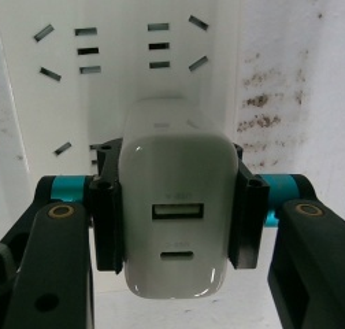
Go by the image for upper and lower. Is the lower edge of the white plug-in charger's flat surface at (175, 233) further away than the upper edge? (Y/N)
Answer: Y
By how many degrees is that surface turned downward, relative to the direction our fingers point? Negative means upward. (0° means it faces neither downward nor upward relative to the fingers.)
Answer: 1
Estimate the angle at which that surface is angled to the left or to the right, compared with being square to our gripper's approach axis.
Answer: right by 2°
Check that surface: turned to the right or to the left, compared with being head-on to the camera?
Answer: right
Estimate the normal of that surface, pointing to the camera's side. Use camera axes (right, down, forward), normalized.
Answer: [0.14, 0.33, -0.93]
